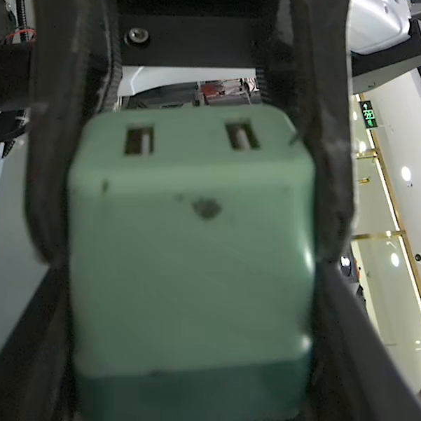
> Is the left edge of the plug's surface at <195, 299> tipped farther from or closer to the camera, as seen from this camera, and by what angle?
closer by 6°
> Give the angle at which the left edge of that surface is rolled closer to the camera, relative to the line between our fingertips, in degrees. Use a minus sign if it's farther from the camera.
5
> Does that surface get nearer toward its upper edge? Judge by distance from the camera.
yes
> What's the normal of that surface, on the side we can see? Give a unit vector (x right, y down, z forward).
(0.12, 0.44, -0.89)
